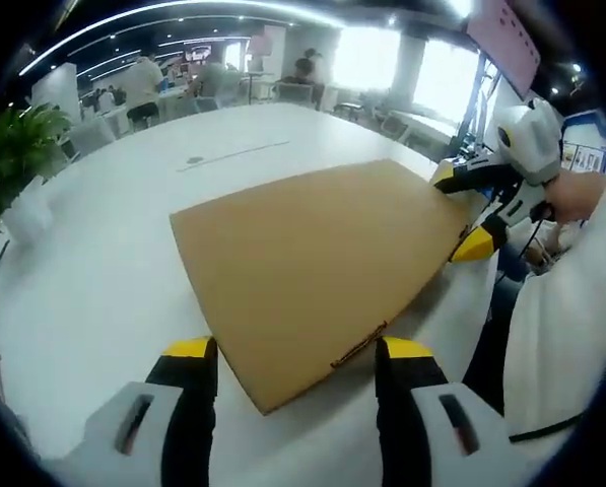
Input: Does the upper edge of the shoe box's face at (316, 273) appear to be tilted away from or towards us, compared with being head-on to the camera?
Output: away
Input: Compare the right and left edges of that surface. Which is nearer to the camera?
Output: left
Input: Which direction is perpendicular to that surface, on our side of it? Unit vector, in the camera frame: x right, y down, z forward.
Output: x=0.16, y=-0.65, z=-0.75
